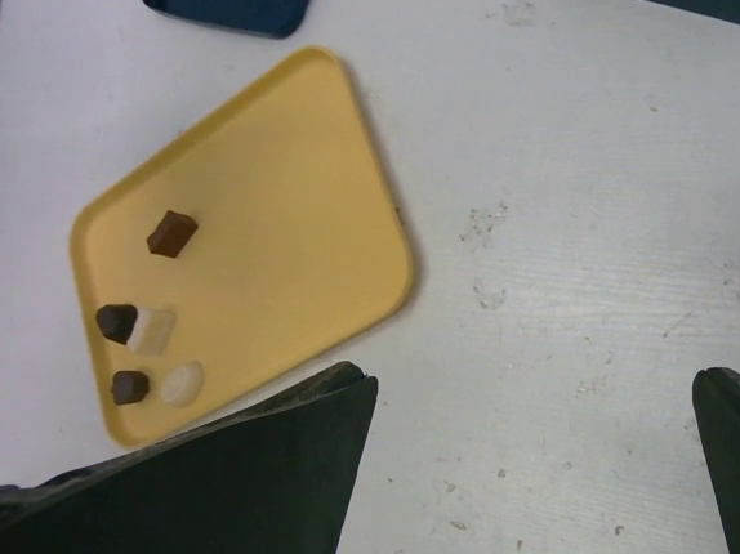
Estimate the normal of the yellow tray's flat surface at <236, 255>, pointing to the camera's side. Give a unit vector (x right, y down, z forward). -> [-0.59, -0.14, -0.79]
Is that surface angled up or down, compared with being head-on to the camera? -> Up
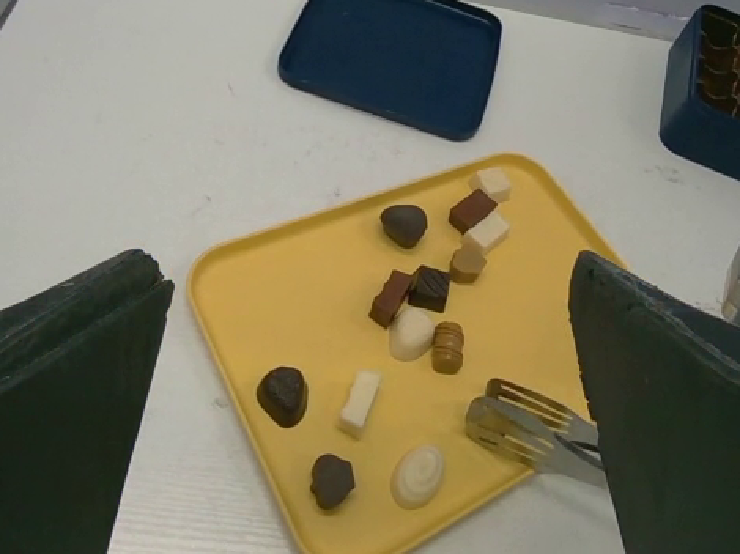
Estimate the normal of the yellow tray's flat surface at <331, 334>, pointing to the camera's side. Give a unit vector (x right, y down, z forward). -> [0.20, -0.51, -0.84]
